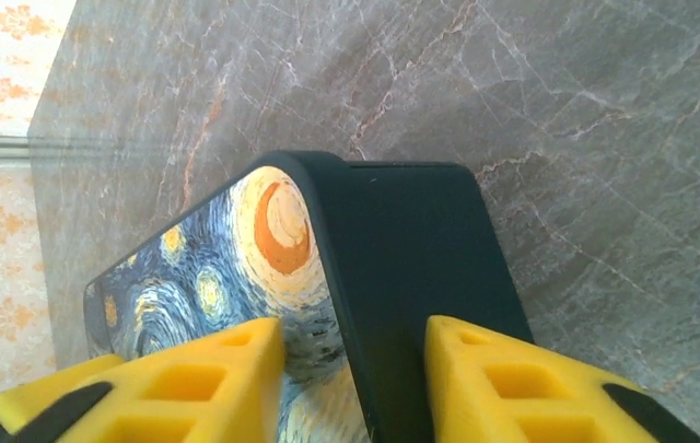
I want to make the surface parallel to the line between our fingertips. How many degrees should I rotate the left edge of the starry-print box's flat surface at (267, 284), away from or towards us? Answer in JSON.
{"turn": "towards", "degrees": 43}
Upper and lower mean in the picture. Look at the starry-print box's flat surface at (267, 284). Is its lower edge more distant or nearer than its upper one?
More distant
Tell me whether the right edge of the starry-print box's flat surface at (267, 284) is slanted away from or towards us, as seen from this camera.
Towards
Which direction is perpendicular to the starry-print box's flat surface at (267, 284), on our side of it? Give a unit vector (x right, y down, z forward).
x=-0.69, y=0.11, z=-0.71
